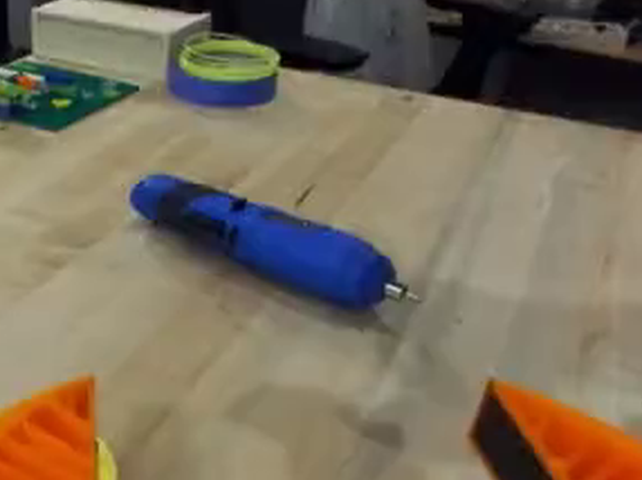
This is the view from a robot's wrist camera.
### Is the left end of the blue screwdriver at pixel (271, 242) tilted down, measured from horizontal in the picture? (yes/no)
No.

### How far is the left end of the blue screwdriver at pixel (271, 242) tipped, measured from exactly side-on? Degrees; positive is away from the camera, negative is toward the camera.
28

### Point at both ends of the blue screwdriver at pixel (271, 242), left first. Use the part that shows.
(133, 185) and (417, 302)

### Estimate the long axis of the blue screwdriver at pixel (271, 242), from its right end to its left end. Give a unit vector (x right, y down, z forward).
[-0.84, -0.35, 0.42]

